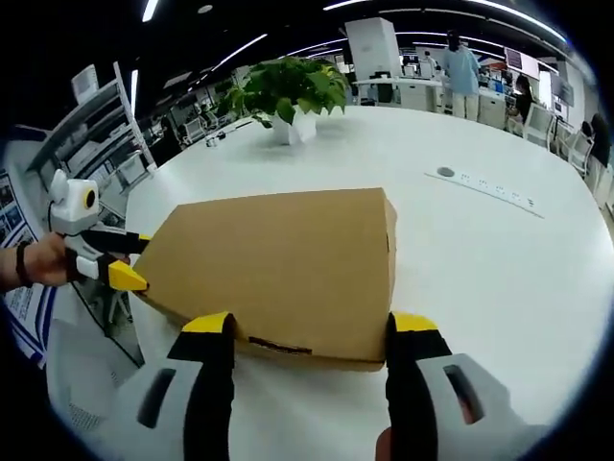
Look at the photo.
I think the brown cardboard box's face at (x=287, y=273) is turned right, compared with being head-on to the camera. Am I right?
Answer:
No.
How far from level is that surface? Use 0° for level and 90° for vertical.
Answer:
1°.
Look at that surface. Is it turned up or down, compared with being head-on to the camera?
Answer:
Up.
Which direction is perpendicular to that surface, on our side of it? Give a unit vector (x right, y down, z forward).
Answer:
(-0.24, -0.69, -0.68)
